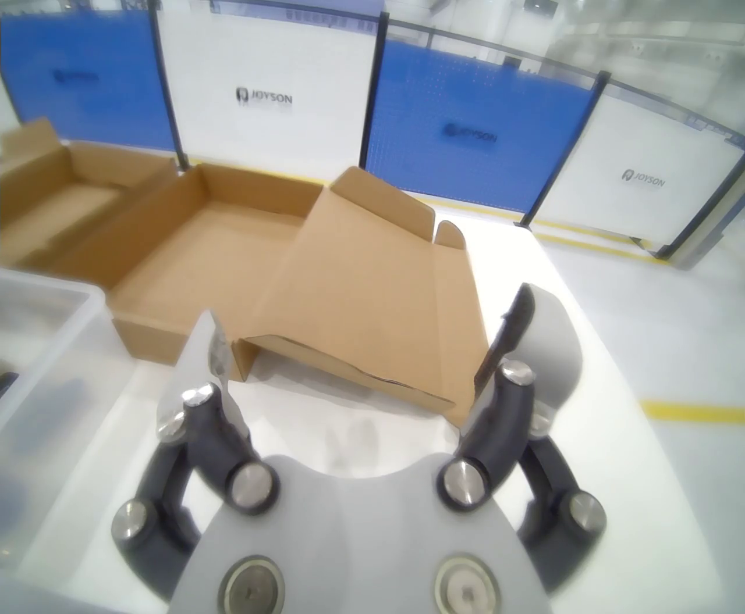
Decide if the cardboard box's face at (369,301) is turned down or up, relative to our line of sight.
up

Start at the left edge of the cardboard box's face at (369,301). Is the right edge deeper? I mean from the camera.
yep

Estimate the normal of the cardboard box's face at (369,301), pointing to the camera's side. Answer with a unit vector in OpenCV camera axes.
[0.43, -0.58, -0.69]

